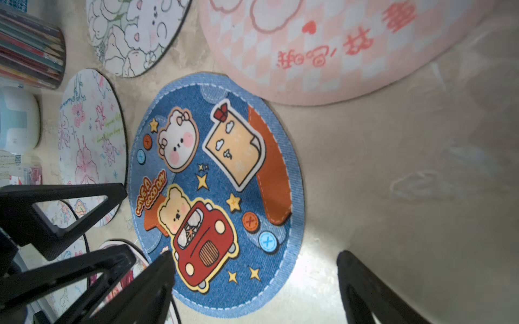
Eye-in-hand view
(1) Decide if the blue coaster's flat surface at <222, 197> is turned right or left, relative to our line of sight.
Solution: Left.
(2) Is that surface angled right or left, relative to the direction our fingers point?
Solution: Left.
